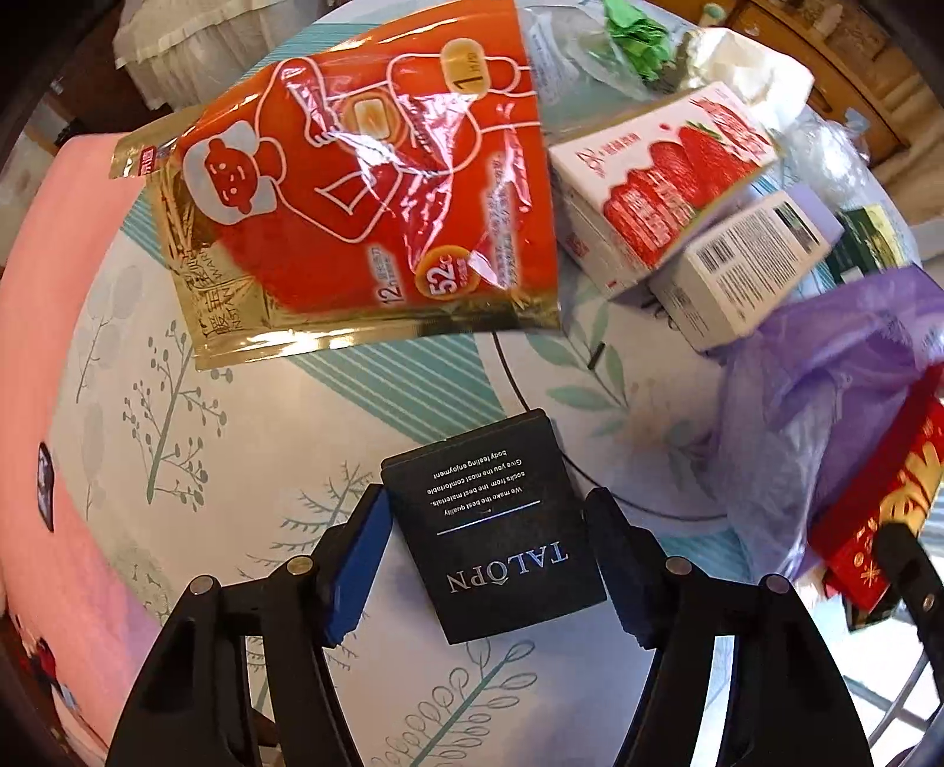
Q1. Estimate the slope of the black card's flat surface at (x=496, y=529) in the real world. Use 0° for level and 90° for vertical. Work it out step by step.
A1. Normal (right, down, forward): [-0.07, -0.14, -0.99]
Up: [-0.01, -0.13, -0.99]
Result: 3 degrees

